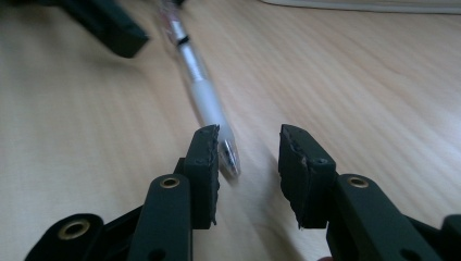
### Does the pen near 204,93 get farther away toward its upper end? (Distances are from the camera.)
Yes.

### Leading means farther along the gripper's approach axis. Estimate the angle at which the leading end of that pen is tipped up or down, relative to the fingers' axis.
42° up.

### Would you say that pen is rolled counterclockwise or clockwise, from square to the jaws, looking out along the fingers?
Counterclockwise.

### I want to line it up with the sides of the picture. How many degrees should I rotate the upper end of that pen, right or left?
Turn it 24° right.

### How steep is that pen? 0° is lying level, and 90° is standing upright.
1°.

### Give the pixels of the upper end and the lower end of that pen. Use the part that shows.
162,0 and 240,174

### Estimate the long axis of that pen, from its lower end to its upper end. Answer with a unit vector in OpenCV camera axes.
[-0.38, -0.80, 0.46]

